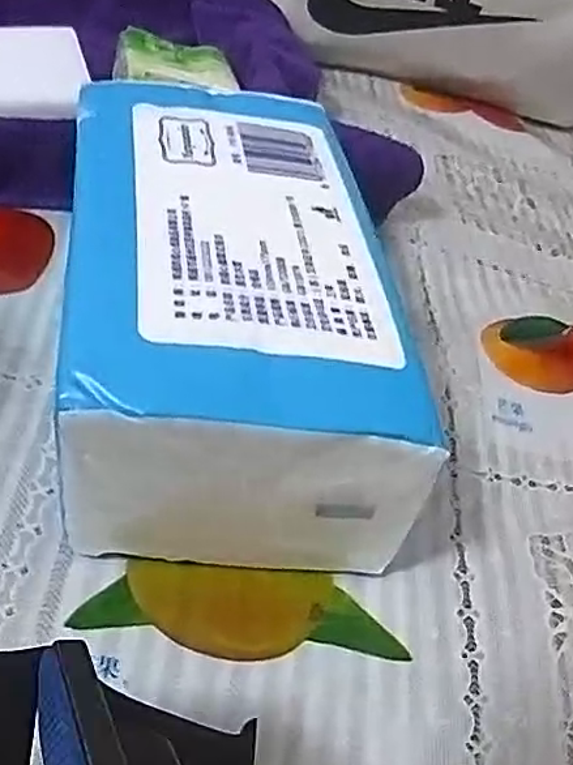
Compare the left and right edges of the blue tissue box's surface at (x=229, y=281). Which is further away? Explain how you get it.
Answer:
Normal (right, down, forward): [0.22, -0.68, -0.69]
Result: Right.
